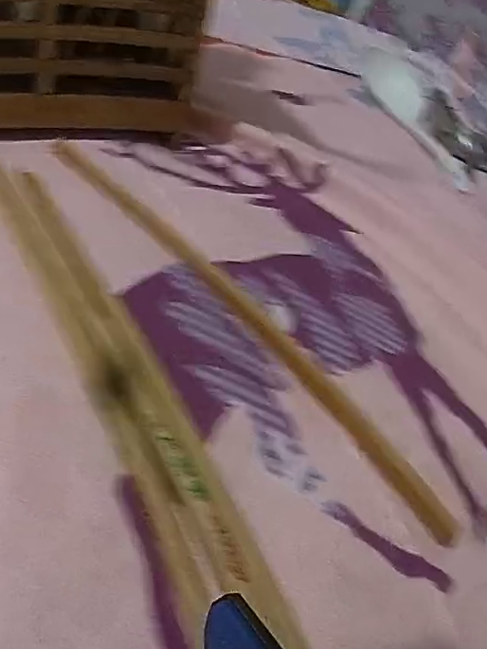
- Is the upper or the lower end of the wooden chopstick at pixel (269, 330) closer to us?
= Lower.
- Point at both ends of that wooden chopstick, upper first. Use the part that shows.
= (54, 147) and (449, 545)
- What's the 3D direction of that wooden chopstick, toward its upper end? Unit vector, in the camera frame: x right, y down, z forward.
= x=-0.68, y=-0.65, z=0.35
